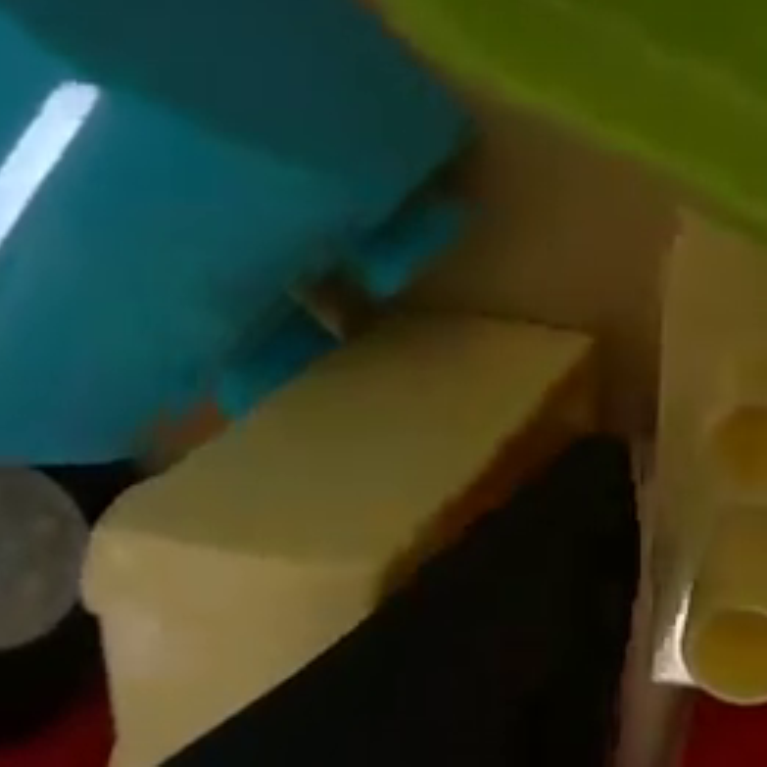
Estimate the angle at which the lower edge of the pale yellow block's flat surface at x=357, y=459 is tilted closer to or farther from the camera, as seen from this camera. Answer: 59 degrees closer to the camera
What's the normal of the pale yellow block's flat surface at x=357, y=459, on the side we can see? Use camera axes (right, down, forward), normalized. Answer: [0.01, -0.89, -0.46]
